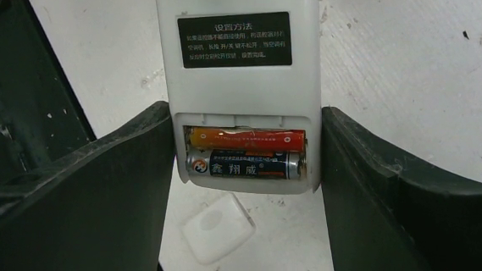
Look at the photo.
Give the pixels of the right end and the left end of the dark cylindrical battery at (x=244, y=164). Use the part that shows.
(x=301, y=167) and (x=186, y=161)

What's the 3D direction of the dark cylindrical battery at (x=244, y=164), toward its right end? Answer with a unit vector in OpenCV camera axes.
(0.97, 0.03, -0.25)

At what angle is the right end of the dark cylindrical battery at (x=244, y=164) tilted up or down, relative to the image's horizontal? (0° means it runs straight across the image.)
3° down

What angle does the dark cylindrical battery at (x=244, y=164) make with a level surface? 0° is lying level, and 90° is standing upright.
4°

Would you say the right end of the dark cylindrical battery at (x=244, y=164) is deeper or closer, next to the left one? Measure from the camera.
closer

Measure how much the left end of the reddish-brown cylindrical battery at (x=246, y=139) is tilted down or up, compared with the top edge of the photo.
2° up

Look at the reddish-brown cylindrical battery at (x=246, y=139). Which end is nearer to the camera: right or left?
the right end

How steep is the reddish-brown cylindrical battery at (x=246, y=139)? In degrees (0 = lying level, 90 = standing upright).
5°

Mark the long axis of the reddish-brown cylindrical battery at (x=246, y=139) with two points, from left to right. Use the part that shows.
(x=187, y=137) and (x=305, y=142)

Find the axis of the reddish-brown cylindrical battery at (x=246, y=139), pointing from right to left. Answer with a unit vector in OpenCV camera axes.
(-0.96, -0.04, 0.26)

